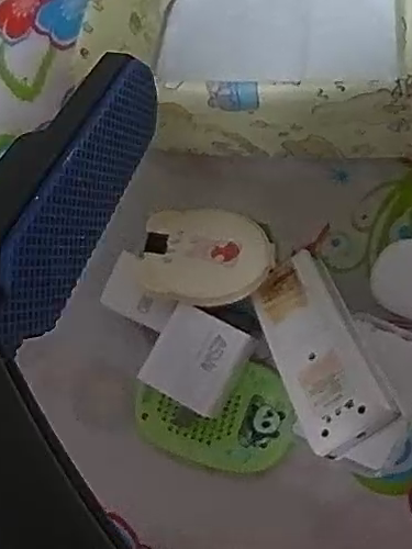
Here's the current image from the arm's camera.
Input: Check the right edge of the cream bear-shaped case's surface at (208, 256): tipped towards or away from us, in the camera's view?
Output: Towards
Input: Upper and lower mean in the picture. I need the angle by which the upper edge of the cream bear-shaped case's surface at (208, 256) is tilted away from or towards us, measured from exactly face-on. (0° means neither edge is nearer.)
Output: 39° away
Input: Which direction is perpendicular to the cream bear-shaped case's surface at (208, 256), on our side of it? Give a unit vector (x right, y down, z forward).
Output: [-0.16, -0.61, -0.78]
